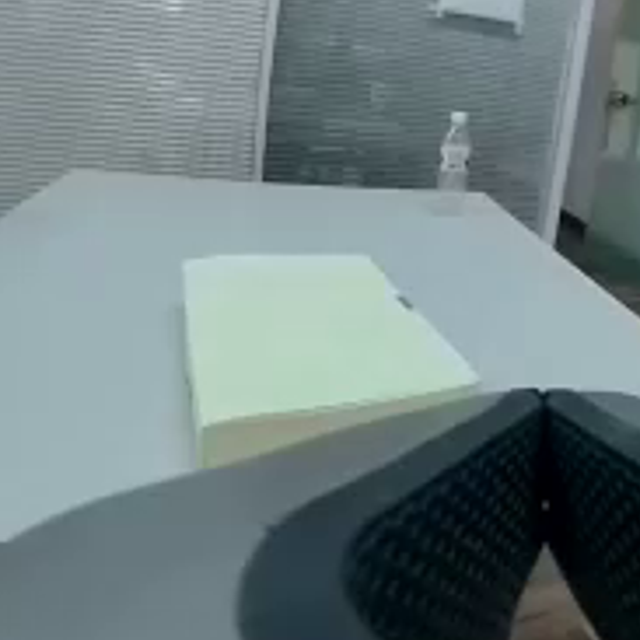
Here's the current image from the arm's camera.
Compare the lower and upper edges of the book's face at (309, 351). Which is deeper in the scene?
Upper.
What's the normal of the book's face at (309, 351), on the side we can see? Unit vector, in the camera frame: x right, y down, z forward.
(0.04, -0.87, -0.48)
